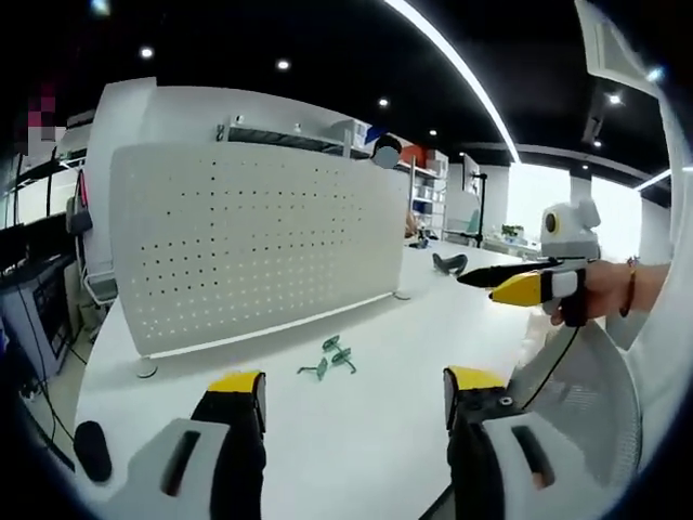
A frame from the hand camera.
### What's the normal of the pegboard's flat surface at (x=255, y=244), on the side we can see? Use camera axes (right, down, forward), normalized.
(0.64, 0.22, -0.73)

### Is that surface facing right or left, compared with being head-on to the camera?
Right

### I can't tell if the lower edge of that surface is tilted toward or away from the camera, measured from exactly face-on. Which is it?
Away from the camera

